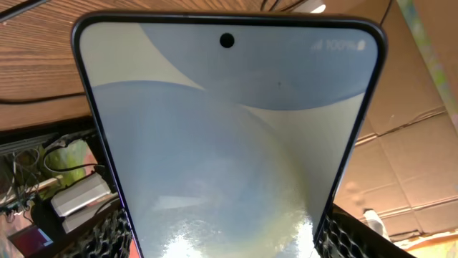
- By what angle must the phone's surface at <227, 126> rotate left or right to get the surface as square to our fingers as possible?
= turn it right by 2°
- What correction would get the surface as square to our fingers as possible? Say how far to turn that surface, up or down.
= turn it up by 4°
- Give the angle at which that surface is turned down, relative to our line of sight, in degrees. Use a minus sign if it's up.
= 29
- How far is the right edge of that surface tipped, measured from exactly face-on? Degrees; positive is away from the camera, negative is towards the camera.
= -4
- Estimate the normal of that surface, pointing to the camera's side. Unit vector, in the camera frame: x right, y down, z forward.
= (-0.05, 0.50, -0.87)
